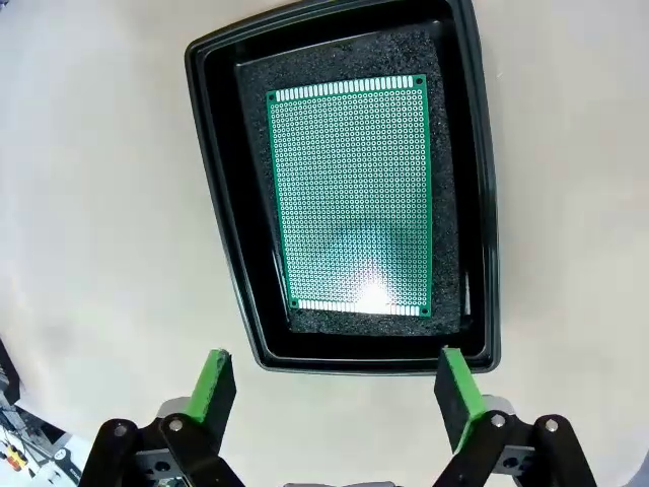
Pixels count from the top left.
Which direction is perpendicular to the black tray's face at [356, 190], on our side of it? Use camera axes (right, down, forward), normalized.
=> x=-0.29, y=0.31, z=-0.91
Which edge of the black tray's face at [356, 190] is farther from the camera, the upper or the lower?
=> the lower edge
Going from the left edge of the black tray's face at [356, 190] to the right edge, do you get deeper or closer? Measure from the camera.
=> closer
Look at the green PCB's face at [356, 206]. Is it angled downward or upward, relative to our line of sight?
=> downward
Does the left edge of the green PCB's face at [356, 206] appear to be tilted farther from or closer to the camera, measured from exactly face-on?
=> farther from the camera
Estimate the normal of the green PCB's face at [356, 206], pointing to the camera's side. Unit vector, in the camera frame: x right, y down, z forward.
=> x=-0.29, y=0.31, z=-0.91
